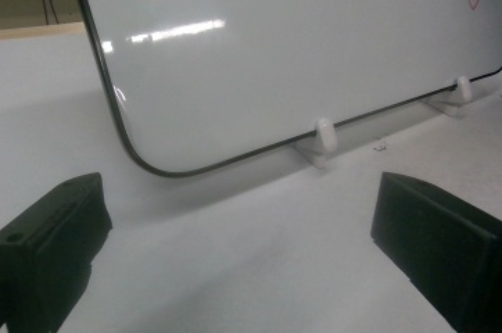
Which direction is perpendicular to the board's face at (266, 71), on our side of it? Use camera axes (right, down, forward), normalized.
(0.55, 0.06, -0.83)
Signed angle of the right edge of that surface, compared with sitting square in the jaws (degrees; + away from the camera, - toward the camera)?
25
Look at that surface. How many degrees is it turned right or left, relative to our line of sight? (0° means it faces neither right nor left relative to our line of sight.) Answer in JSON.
{"direction": "right", "degrees": 37}
